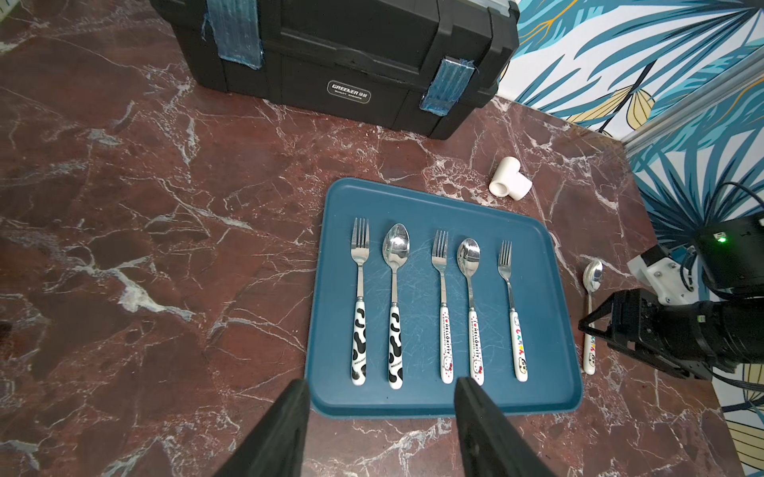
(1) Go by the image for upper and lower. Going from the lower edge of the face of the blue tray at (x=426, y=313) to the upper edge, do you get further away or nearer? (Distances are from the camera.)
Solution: further away
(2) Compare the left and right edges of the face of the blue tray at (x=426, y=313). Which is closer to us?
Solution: left
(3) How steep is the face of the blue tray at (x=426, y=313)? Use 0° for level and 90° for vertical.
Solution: 0 deg
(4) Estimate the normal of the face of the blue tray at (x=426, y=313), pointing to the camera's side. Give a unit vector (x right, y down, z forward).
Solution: [0.32, -0.36, -0.88]
